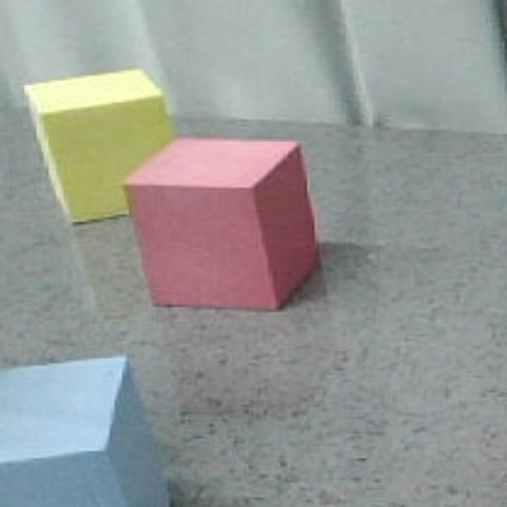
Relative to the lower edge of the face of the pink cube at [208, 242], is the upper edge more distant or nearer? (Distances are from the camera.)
Nearer
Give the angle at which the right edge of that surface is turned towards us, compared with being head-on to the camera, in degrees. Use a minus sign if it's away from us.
25
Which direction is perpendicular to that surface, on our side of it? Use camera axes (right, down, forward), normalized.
x=-0.35, y=0.42, z=-0.84
